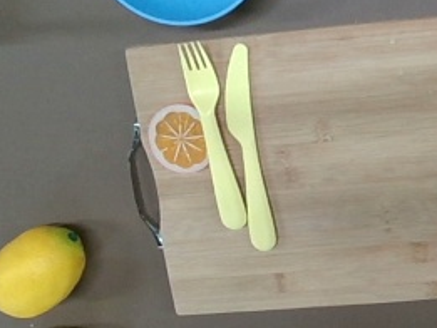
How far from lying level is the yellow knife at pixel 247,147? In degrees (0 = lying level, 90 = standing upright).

1°

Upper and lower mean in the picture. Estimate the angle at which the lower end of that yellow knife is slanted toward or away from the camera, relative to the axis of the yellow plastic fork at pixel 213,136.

0°

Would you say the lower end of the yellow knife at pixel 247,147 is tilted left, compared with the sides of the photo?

Nope

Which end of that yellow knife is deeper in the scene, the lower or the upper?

The lower end

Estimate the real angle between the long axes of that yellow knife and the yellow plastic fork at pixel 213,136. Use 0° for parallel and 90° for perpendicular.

2°

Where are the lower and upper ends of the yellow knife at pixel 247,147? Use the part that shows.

266,250 and 228,45

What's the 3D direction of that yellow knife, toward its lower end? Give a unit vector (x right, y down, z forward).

(0.19, 0.95, 0.23)

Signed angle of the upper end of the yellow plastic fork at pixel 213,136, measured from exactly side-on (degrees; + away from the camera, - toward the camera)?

-11

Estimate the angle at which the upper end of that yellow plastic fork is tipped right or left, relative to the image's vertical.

Left by 13°

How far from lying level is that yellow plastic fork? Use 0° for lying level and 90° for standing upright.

0°

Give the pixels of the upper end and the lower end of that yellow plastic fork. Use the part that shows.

192,42 and 235,229

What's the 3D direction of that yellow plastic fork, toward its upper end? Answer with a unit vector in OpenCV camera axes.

(-0.22, -0.95, -0.22)

